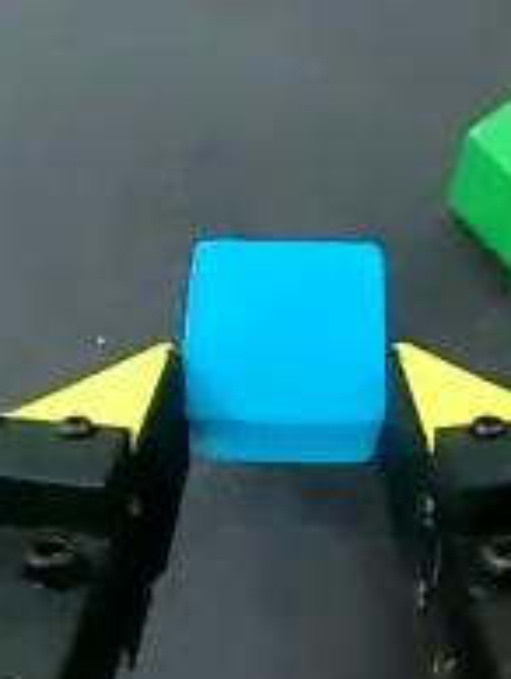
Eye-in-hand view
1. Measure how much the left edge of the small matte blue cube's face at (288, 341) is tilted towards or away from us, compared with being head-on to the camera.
2° away.
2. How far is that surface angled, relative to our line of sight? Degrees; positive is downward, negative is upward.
-24
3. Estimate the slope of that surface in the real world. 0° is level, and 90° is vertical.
3°.
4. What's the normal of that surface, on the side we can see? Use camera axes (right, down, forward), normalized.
x=-0.07, y=-0.40, z=-0.91
